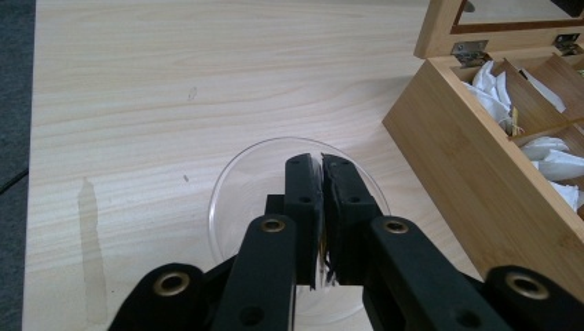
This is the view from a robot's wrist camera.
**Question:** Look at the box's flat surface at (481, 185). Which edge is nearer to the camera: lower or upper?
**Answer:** Upper.

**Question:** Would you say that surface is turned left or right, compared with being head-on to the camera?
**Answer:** Left.

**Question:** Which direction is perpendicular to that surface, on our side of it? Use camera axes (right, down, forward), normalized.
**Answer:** (-0.90, 0.19, -0.38)

